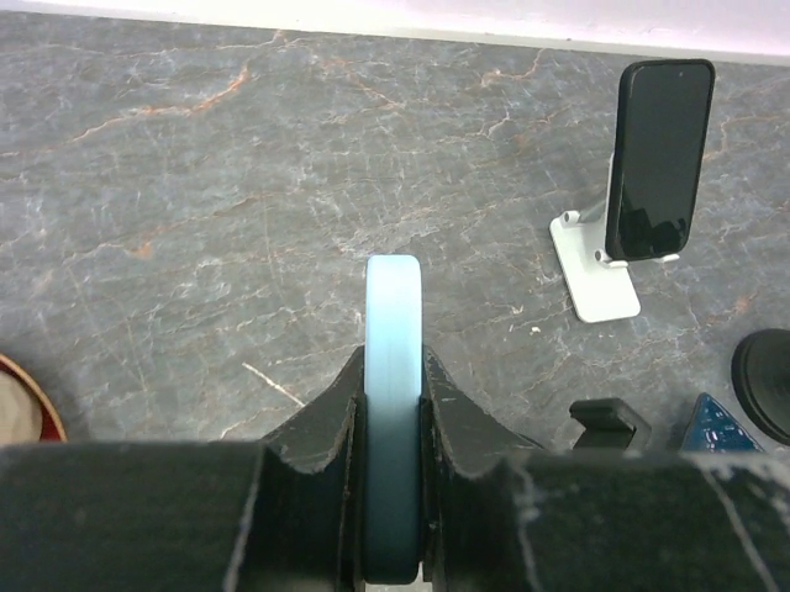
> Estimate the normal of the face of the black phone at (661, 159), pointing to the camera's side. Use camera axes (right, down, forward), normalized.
(0.19, 0.36, -0.91)
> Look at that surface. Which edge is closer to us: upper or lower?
the upper edge
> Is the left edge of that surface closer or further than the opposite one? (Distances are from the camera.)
closer
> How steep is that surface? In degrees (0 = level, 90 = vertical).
42°
